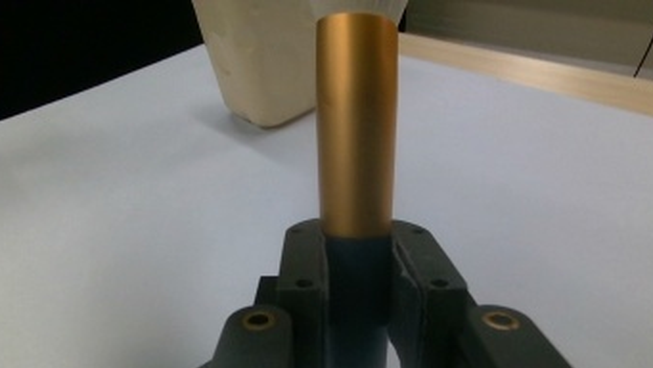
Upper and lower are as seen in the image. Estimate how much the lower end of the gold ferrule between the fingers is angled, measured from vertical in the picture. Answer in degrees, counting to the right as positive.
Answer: 1
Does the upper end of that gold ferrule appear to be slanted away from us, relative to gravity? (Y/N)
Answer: Y
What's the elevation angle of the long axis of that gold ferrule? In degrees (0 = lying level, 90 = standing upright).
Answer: 62°
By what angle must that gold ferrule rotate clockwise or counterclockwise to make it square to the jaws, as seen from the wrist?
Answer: turn it clockwise by 2°
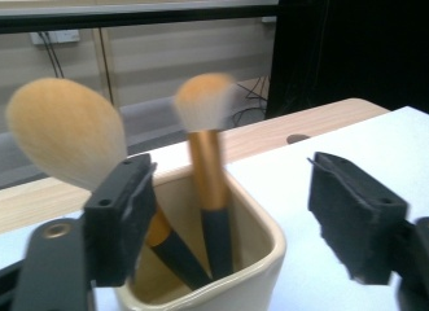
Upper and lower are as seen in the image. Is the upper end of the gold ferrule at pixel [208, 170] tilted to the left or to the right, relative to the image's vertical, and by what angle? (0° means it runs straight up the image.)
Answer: to the left by 8°
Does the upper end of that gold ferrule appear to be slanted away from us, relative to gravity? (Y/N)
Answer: Y
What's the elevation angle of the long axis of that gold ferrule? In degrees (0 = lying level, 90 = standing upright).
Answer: 58°
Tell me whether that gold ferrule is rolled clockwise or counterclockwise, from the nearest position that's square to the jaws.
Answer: counterclockwise
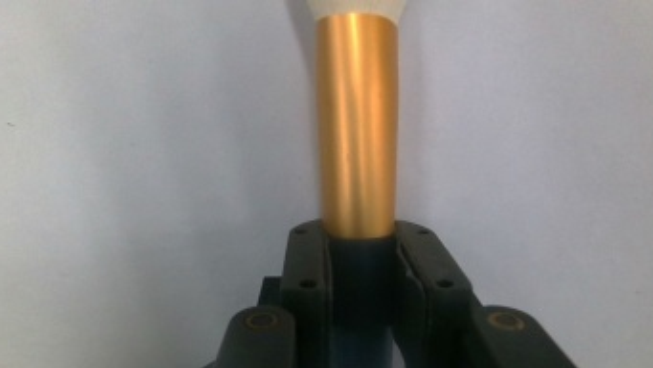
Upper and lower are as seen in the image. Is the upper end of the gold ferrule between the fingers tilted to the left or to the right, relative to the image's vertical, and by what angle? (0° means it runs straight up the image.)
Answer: 0°
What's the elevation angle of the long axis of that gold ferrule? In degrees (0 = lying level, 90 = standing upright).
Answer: 1°
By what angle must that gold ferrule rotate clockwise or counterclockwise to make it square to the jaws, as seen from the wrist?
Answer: turn it clockwise by 1°
